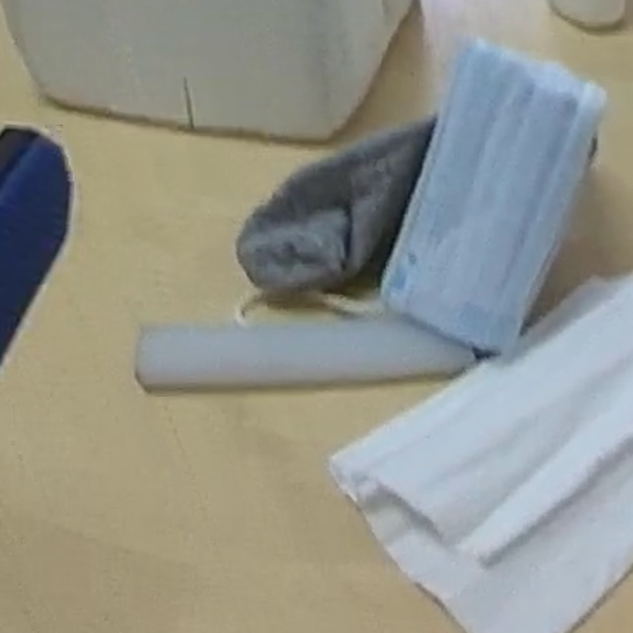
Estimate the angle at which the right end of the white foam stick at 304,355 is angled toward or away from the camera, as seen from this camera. toward by 7 degrees
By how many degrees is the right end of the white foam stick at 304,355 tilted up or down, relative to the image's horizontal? up by 2 degrees
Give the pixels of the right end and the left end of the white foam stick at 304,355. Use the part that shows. 475,344 and 134,355
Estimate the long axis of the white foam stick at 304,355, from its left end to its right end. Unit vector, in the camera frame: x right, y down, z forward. x=0.99, y=-0.06, z=-0.11
